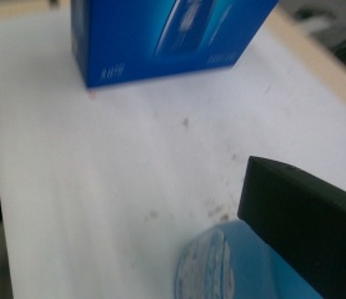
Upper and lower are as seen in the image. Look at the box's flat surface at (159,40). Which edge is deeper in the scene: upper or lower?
lower
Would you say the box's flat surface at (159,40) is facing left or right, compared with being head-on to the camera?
right
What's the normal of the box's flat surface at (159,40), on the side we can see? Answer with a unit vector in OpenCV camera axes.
[0.38, 0.84, -0.39]
